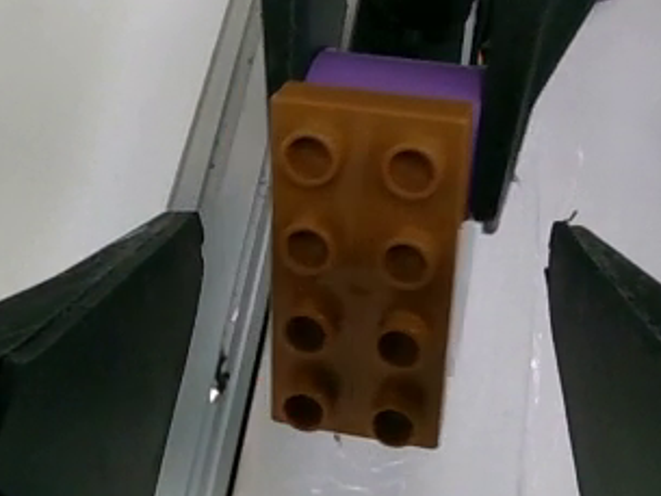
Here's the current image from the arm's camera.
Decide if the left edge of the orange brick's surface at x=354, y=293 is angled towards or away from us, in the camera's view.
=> away from us
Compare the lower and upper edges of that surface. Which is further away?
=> the lower edge
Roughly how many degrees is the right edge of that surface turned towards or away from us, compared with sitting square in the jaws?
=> 9 degrees towards us
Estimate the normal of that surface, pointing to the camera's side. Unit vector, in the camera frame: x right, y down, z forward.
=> x=-0.24, y=0.43, z=-0.87
